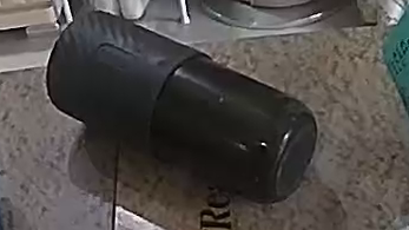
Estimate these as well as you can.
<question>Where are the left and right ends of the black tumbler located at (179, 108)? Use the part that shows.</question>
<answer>(54, 45) and (306, 170)</answer>
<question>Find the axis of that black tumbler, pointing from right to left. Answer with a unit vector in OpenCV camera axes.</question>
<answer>x=-0.82, y=-0.40, z=0.40</answer>
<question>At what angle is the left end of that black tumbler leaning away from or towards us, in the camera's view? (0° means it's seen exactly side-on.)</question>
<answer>Away by 27 degrees</answer>
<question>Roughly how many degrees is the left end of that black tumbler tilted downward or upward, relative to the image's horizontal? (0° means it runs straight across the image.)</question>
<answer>Up by 26 degrees</answer>
